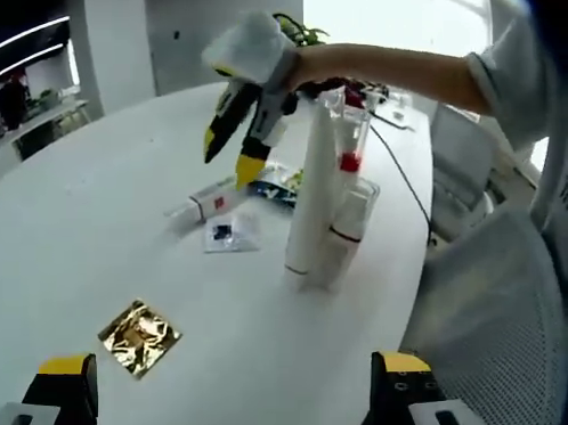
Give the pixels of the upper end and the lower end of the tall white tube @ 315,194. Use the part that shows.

328,100 and 294,288

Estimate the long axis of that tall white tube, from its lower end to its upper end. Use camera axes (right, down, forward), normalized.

x=0.08, y=-0.75, z=-0.66

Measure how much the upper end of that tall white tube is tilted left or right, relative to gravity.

Left by 1°

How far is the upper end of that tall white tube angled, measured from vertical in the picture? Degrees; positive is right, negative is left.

10

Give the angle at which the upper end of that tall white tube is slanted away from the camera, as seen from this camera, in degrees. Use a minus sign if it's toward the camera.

-43

